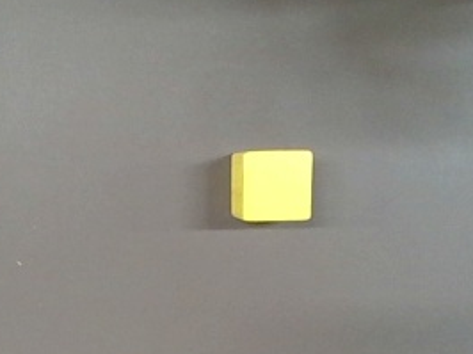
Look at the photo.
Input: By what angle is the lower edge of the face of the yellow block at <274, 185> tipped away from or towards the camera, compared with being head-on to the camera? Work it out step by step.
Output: Normal (right, down, forward): x=0.21, y=0.01, z=-0.98
Result: Away from the camera by 1 deg.
